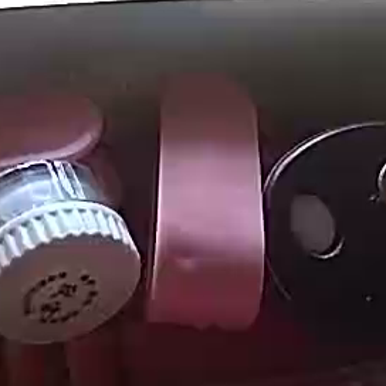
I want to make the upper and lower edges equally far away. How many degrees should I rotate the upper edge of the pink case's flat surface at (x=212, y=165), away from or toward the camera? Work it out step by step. Normal (right, down, forward): [0.14, -0.65, -0.74]
Result: Turn it 43° toward the camera.
